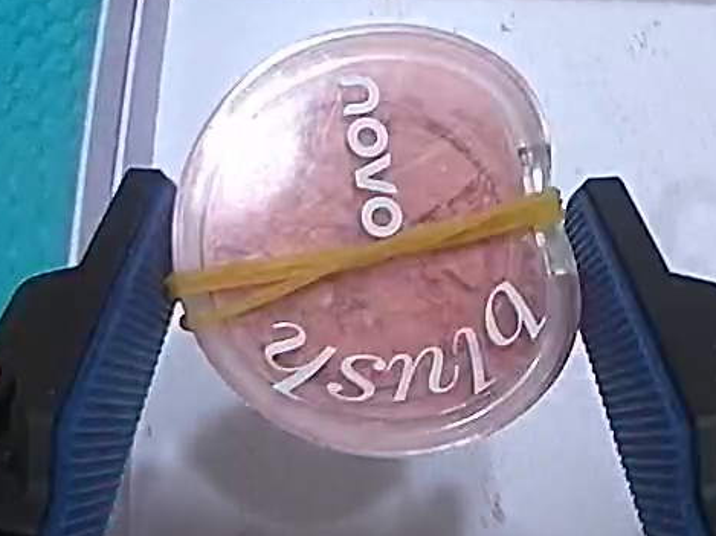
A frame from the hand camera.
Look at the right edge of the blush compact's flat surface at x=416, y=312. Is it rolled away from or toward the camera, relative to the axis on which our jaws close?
away from the camera
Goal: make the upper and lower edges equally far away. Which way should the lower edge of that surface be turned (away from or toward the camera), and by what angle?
turn it 5° away from the camera
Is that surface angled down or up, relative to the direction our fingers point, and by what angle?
42° up
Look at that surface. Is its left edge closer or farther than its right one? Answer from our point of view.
closer
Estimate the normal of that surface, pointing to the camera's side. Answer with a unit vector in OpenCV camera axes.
x=0.15, y=-0.13, z=-0.98
